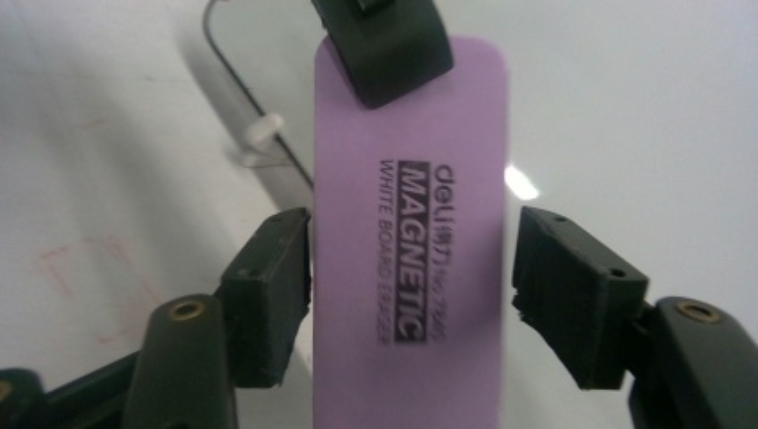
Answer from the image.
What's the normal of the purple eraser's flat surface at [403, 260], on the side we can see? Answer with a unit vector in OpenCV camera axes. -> [0.00, 0.02, -1.00]
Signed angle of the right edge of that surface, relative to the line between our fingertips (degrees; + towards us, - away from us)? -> 0
